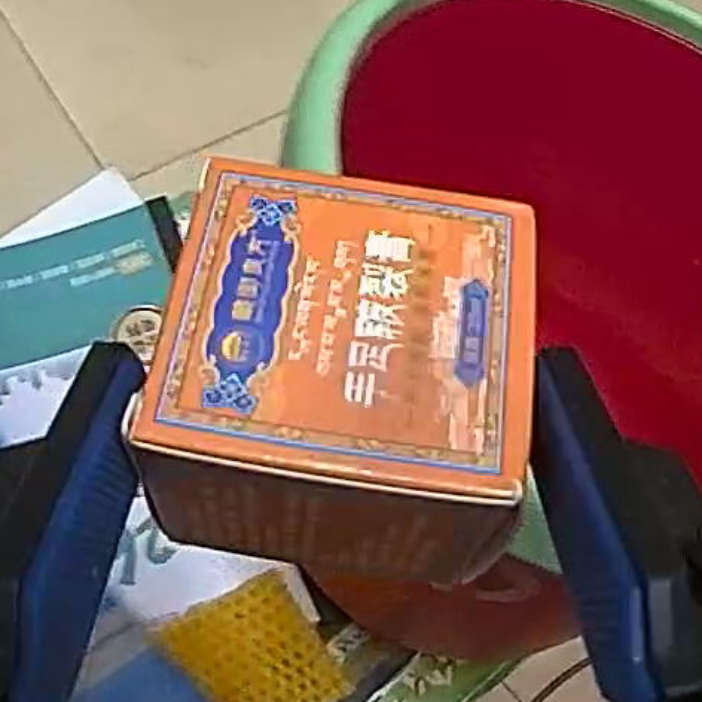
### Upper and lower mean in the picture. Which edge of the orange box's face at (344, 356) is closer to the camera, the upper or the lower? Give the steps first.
Normal (right, down, forward): (0.07, -0.44, -0.90)
Result: Lower

